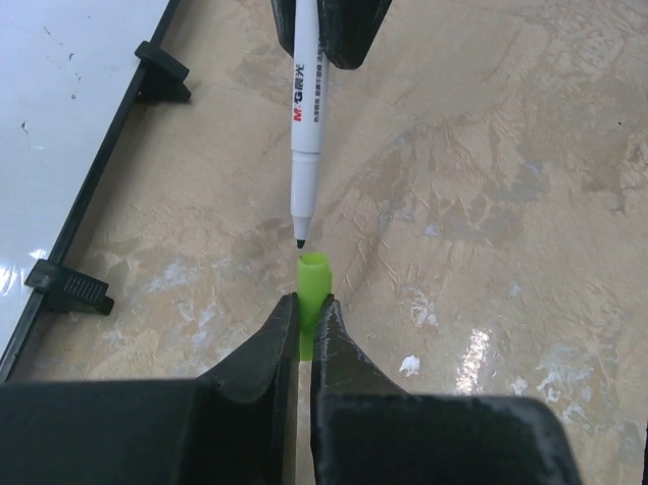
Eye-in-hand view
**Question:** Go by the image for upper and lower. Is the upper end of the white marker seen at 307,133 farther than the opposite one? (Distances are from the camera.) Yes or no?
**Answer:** no

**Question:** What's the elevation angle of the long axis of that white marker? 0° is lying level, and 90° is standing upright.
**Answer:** 53°

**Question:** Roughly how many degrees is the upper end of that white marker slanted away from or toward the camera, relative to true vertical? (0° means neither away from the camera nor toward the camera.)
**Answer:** away by 37°

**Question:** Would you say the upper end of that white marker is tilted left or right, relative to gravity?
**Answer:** right

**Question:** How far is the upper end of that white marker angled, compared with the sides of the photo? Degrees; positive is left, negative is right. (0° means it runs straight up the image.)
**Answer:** -2

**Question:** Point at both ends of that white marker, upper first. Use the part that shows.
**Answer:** 312,0 and 302,248

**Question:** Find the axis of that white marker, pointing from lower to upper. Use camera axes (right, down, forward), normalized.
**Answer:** (0.06, -0.91, -0.41)

